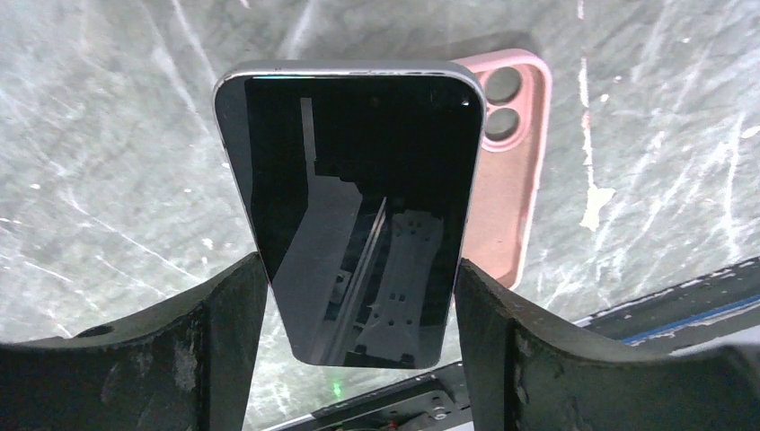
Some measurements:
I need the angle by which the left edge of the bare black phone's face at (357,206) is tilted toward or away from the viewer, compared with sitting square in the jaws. 2 degrees away.
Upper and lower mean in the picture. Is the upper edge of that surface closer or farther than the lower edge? Closer.
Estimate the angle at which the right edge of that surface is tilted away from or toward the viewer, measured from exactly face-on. 7 degrees toward.
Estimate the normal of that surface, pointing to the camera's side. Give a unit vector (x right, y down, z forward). x=-0.05, y=0.65, z=-0.76
